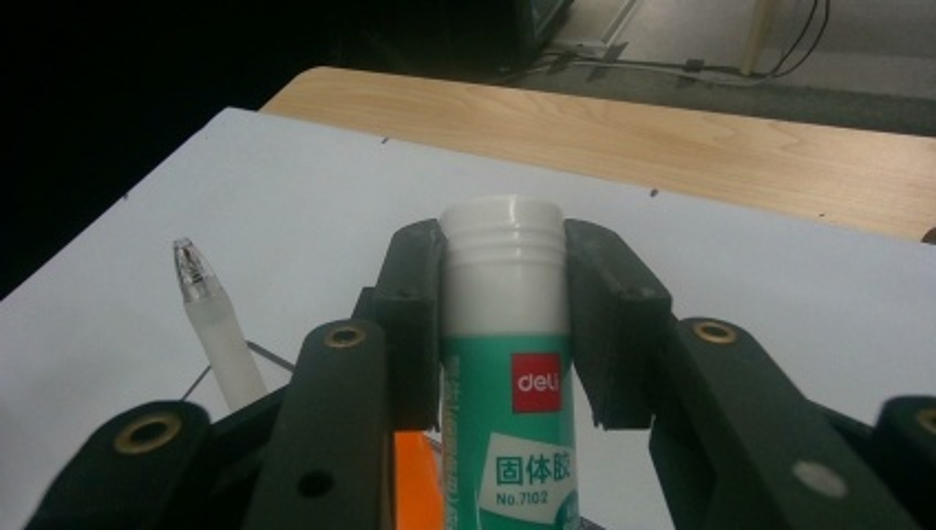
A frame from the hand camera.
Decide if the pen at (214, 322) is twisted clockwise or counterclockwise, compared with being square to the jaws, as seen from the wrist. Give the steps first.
Ends: lower (250, 403); upper (178, 239)
Axis, upper to lower (right, down, forward): (0.22, 0.92, 0.32)
Fingers: (-0.01, -0.31, 0.95)
Result: Counterclockwise.
